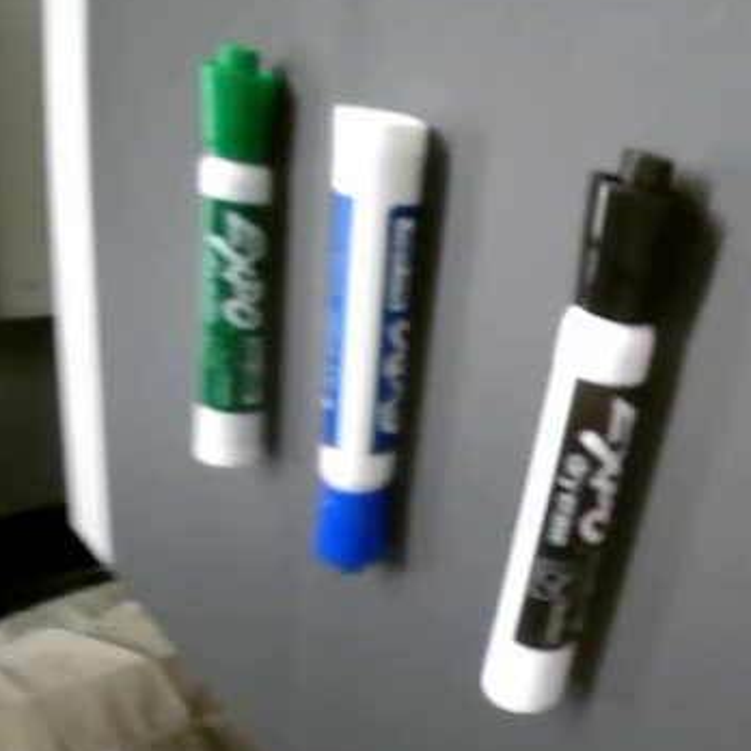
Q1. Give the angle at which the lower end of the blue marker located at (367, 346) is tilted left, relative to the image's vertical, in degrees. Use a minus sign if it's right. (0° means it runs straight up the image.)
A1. 5

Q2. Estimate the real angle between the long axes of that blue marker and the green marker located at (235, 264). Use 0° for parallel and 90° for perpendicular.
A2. 1°

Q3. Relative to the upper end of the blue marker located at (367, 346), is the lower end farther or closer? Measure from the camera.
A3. farther

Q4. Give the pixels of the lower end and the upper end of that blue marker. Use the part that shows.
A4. (347, 570) and (387, 111)

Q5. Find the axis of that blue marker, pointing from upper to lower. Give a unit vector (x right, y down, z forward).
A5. x=-0.09, y=0.92, z=0.38

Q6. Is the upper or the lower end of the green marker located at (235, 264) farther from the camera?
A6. lower

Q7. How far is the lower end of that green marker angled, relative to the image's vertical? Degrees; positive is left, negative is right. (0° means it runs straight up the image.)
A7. 1

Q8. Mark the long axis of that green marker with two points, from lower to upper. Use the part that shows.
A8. (230, 465) and (241, 47)

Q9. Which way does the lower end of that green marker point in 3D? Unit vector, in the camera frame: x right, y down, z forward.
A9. x=-0.10, y=0.92, z=0.39

